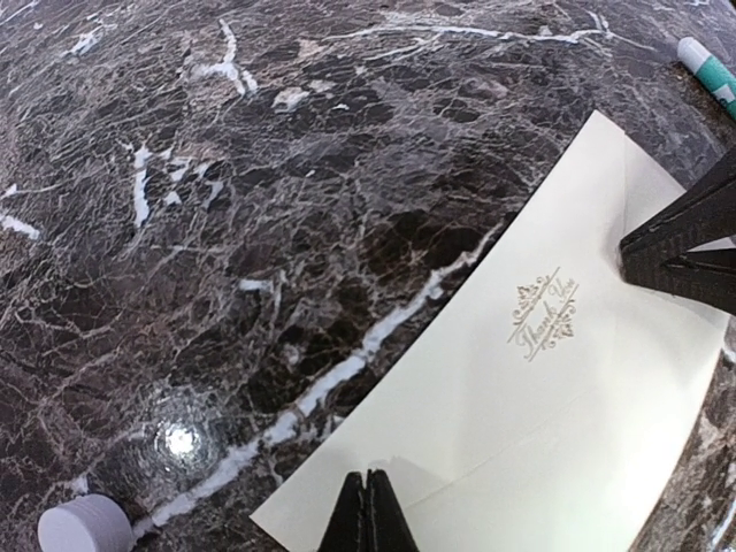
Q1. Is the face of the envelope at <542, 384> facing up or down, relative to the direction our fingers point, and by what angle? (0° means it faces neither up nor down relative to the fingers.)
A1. 44° up

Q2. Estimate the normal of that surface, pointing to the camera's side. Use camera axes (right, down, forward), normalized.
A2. (0.04, -0.35, -0.94)

